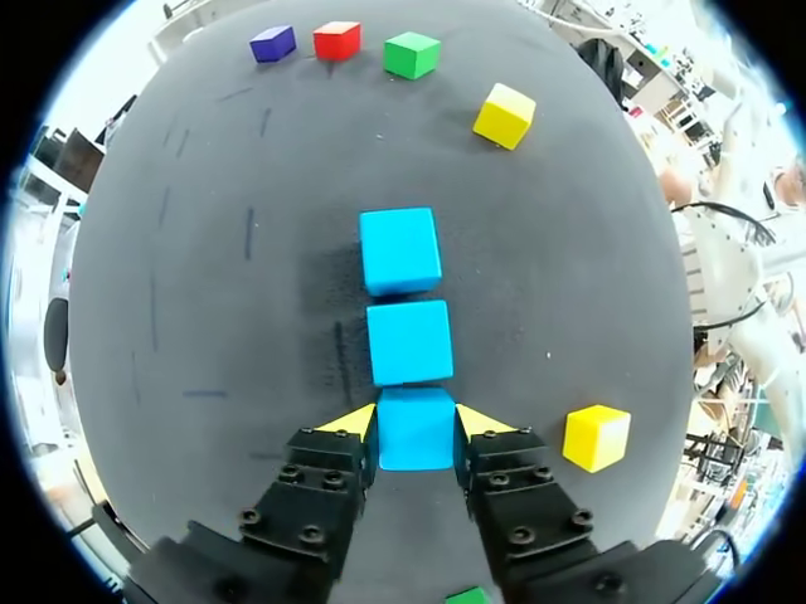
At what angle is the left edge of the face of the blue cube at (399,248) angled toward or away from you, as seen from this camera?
2° toward
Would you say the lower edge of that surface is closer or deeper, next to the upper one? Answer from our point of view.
closer
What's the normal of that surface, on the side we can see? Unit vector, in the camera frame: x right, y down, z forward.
(0.04, -0.14, -0.99)
